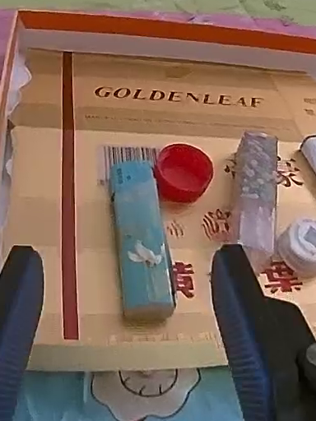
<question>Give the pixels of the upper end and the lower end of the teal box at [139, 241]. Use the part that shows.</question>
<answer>[132, 160] and [147, 322]</answer>
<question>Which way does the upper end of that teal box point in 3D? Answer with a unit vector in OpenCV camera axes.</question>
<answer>[-0.10, -0.81, 0.57]</answer>
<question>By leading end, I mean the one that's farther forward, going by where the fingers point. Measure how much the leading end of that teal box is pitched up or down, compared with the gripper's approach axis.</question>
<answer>30° up.</answer>
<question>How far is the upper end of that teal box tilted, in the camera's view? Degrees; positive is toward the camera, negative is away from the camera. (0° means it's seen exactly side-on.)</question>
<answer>-33</answer>
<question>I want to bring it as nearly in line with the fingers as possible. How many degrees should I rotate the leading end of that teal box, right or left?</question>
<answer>Turn it 4° right.</answer>
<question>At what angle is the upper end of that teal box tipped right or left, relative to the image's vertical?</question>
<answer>5° left.</answer>
